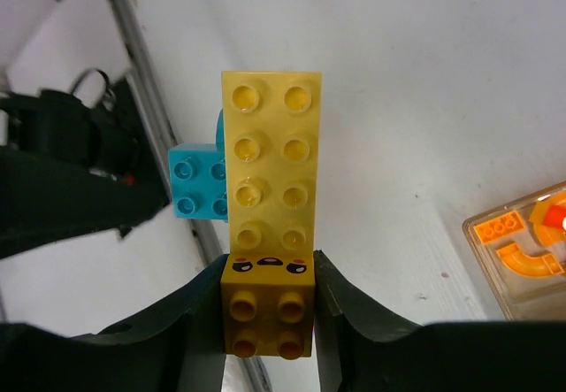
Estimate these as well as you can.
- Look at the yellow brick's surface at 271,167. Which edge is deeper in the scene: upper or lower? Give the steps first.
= Normal (right, down, forward): x=0.01, y=0.26, z=-0.97
Result: Lower.
